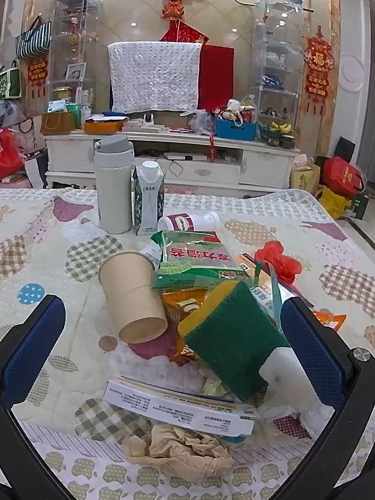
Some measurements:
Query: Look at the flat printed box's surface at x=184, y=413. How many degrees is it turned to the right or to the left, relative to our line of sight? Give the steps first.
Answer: Normal (right, down, forward): (0.00, -0.50, -0.86)
Result: 0°
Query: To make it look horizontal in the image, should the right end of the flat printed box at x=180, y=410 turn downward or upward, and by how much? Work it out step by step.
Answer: Ends: right x=257, y=424; left x=106, y=385
Result: turn it up by 14°
